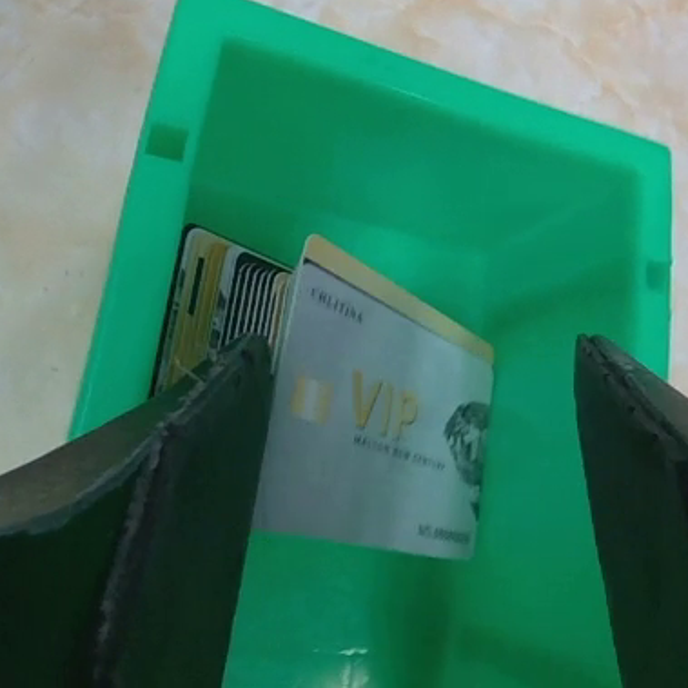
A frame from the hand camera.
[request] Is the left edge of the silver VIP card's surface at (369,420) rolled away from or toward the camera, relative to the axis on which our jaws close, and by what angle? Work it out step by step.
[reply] Normal (right, down, forward): [0.76, 0.02, -0.65]
Line between the fingertips: [1.00, 0.01, -0.09]
Result: toward the camera by 55°
